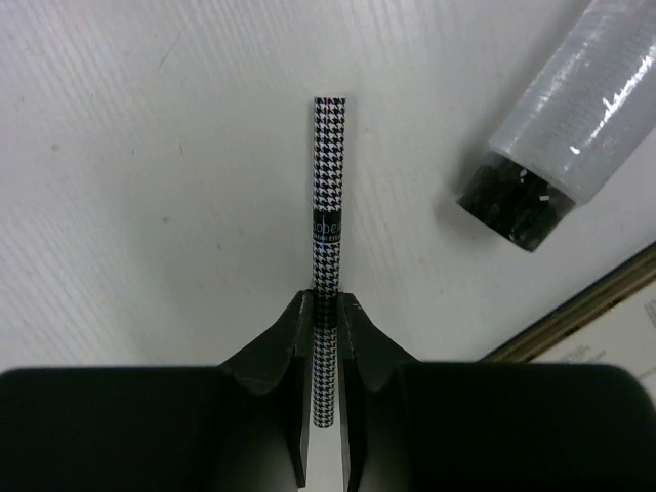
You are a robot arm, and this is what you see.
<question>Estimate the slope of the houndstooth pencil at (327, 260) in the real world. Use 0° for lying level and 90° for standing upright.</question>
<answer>3 degrees</answer>
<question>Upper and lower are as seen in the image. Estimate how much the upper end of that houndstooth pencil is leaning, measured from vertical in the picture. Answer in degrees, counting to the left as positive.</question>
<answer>-1</answer>
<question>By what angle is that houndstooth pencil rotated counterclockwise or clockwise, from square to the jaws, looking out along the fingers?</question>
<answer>2 degrees clockwise</answer>
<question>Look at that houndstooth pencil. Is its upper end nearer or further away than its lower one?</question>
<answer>Nearer</answer>
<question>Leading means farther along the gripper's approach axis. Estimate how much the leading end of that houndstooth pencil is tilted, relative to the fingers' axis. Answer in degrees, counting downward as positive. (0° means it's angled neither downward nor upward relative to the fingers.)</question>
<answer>-63</answer>
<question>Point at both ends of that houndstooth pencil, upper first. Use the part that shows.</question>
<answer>(330, 97) and (323, 427)</answer>
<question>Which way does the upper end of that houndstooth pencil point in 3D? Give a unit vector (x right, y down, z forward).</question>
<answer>(0.02, -0.93, -0.37)</answer>
